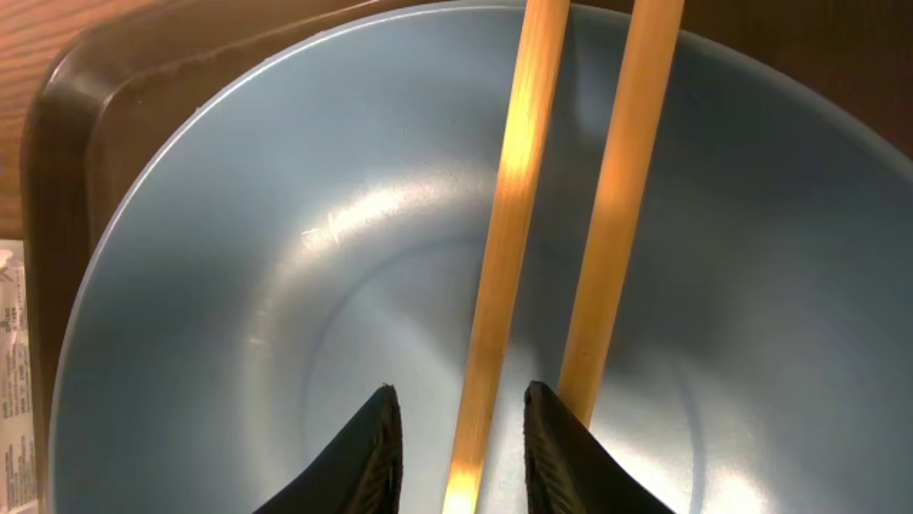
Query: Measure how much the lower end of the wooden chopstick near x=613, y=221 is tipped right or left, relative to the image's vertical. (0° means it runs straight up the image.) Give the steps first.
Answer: Ends: lower x=571, y=420; upper x=660, y=0
Result: 12° left
